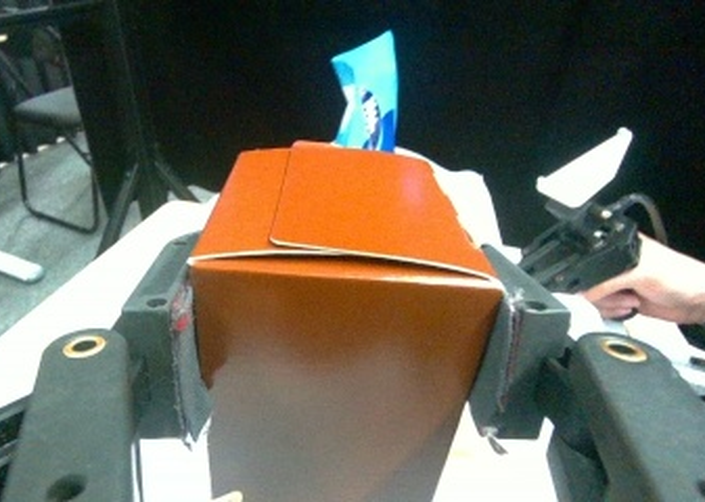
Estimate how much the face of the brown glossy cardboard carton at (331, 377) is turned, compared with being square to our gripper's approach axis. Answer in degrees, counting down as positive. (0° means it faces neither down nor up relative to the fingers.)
9

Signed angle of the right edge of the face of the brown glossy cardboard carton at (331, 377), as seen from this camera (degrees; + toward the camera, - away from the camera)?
-2

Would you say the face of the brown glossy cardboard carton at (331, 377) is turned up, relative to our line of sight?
No

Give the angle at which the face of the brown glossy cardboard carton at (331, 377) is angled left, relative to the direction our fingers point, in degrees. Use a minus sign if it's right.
3

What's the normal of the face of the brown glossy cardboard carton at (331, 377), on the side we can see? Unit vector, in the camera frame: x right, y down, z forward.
[0.08, 0.44, -0.89]

